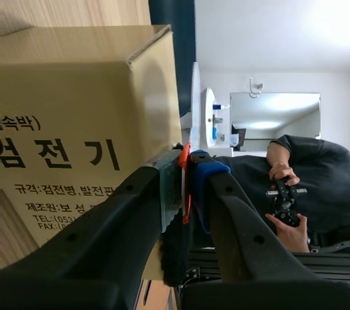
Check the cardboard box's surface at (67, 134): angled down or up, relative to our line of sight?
Down.
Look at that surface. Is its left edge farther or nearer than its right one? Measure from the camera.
Farther.
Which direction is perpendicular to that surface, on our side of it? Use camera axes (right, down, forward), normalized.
x=-0.17, y=0.58, z=-0.80
